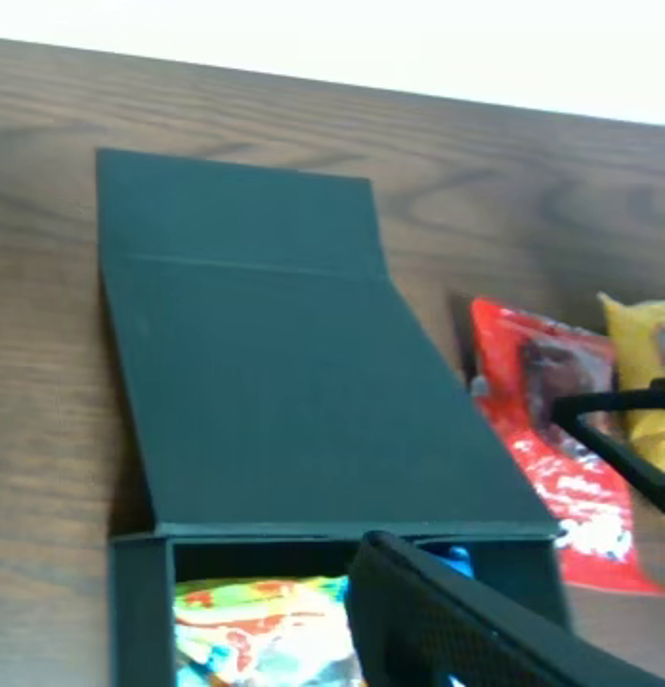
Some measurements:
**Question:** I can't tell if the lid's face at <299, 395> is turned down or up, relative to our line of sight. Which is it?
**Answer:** up

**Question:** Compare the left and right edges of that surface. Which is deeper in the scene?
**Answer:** right

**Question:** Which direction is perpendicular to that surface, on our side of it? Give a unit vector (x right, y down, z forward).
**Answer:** x=0.43, y=-0.70, z=-0.58

